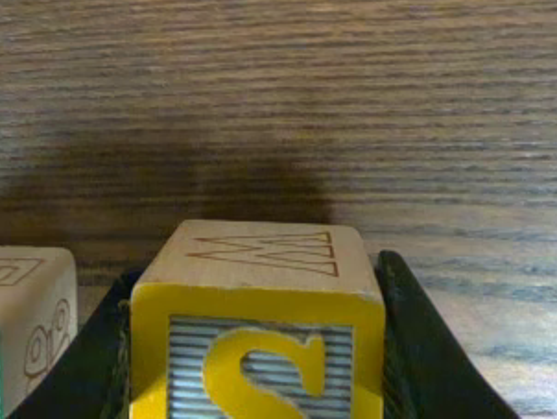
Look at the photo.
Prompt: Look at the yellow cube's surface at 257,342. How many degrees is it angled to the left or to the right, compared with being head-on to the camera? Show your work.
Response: Normal (right, down, forward): [0.00, 0.23, -0.97]
Result: Left by 2 degrees

